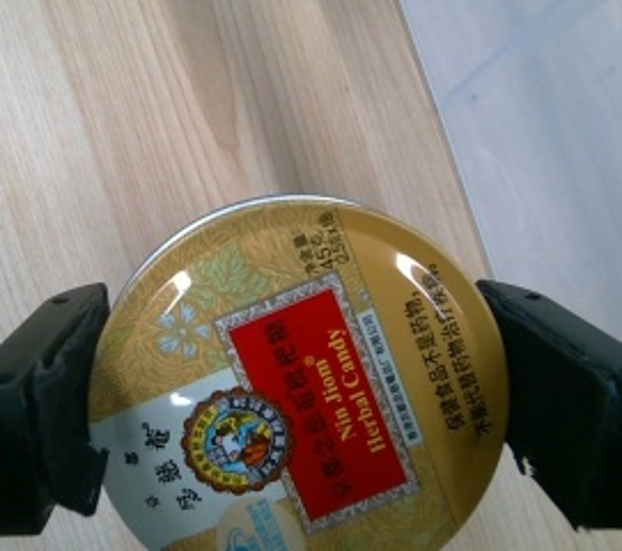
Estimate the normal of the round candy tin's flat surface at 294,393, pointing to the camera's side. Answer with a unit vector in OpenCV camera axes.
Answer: [0.14, 0.11, -0.98]
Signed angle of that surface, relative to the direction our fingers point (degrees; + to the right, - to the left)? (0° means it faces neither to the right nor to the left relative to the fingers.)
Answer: 1
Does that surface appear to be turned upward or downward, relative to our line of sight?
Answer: down
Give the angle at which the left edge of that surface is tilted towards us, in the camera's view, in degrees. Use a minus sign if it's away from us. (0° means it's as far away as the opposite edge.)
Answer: 6
